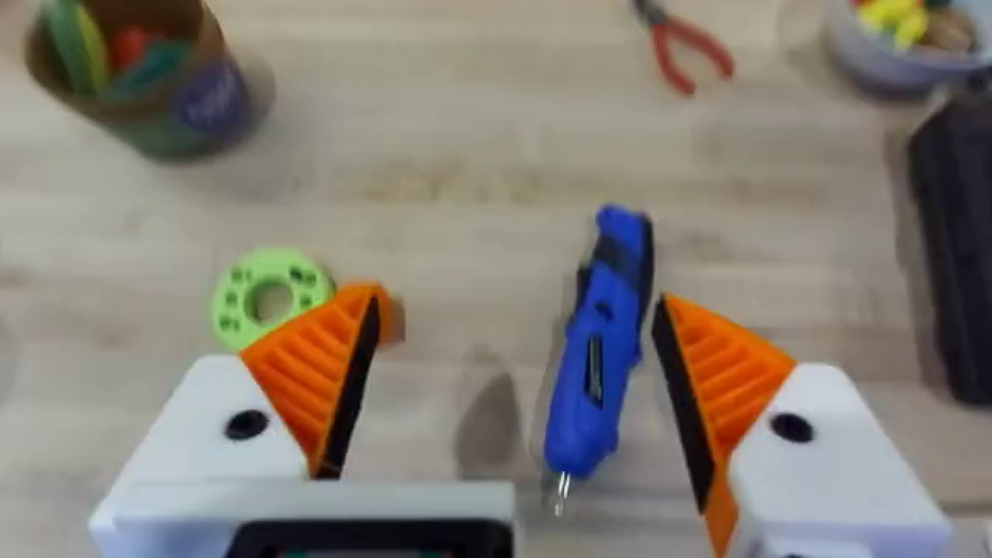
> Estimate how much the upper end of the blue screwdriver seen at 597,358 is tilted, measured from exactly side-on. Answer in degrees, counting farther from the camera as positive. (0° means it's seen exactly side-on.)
17
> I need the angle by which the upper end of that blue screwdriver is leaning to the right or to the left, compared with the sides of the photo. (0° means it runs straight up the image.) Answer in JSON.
{"direction": "right", "degrees": 14}
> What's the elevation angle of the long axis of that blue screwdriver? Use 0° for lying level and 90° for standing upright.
1°
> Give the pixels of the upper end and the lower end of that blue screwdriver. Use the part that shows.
635,210 and 557,514
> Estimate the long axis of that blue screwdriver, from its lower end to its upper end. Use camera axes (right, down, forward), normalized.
[0.30, -0.89, 0.34]
